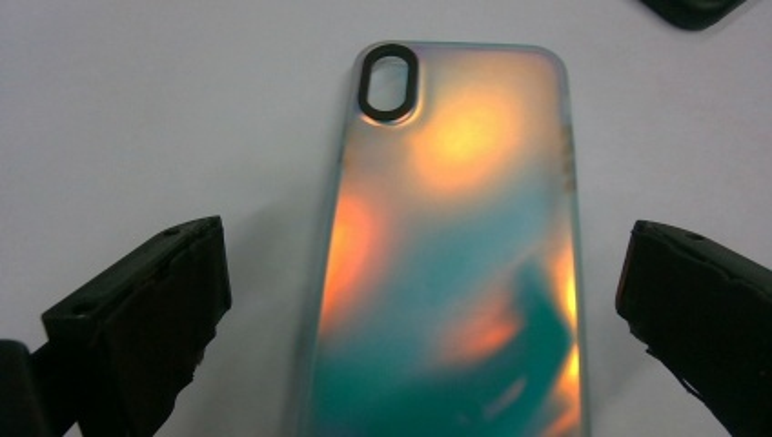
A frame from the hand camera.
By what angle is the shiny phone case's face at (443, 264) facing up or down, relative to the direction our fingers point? 37° up.
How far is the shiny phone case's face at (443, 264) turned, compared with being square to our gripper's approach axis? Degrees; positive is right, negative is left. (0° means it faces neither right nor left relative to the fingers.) -2
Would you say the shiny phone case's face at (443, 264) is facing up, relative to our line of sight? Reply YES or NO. YES
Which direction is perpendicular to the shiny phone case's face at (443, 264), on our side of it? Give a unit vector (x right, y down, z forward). [-0.02, -0.33, -0.94]
